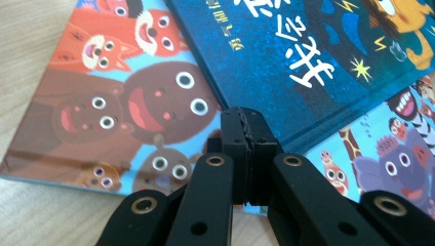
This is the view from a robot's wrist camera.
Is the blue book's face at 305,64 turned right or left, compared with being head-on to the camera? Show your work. Normal (right, down, forward): x=0.26, y=-0.28, z=-0.92
Result: right
